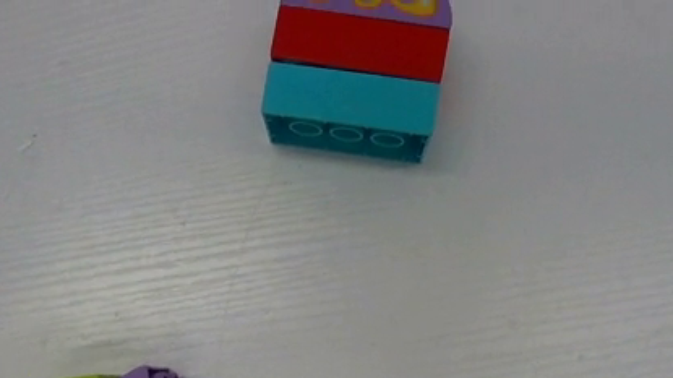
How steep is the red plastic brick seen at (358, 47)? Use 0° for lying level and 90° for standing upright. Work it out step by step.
Ends: left (272, 39); right (446, 55)
Axis, right to left (right, down, forward): x=-0.99, y=-0.11, z=0.03
Up: x=0.00, y=-0.29, z=-0.96
Result: 0°
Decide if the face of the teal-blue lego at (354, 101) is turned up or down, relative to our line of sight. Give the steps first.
Normal (right, down, forward): x=-0.01, y=-0.26, z=-0.96
Result: up
